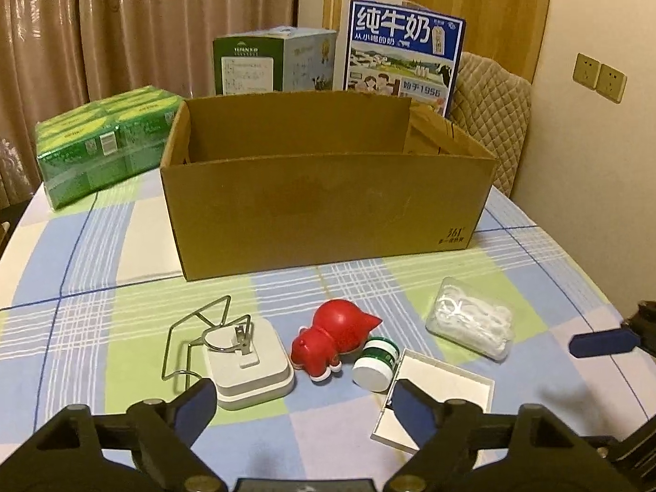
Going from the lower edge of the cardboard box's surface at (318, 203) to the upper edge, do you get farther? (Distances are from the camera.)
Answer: Nope.
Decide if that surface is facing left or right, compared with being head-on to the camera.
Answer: Right.
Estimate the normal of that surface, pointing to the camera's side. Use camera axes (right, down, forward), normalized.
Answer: [0.26, 0.65, -0.72]
